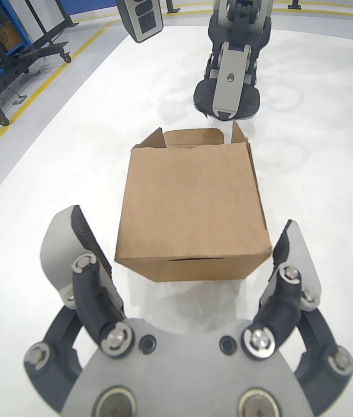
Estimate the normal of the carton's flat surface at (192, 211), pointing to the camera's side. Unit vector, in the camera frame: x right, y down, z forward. x=-0.13, y=-0.43, z=-0.90
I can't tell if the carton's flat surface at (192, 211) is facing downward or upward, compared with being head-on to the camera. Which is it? Up
